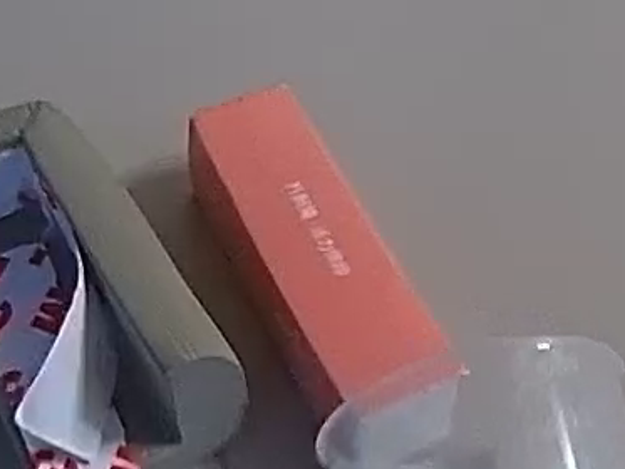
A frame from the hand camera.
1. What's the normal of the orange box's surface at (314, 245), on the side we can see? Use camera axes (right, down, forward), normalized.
(0.04, -0.62, -0.78)
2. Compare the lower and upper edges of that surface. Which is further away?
Upper
